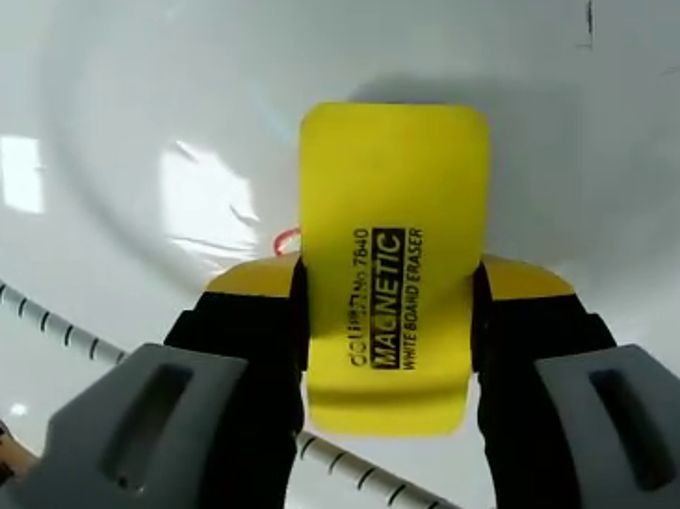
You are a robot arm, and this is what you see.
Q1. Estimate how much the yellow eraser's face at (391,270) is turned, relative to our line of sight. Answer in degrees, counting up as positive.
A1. -19

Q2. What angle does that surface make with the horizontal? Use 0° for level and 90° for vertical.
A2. 4 deg

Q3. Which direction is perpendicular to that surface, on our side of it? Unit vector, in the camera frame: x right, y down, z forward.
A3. x=-0.10, y=0.28, z=-0.95

